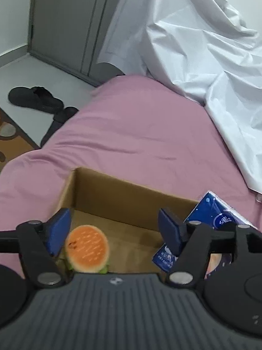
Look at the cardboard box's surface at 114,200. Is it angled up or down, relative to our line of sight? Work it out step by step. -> Normal (right, down, forward): [-0.16, 0.76, -0.63]
Result: Down
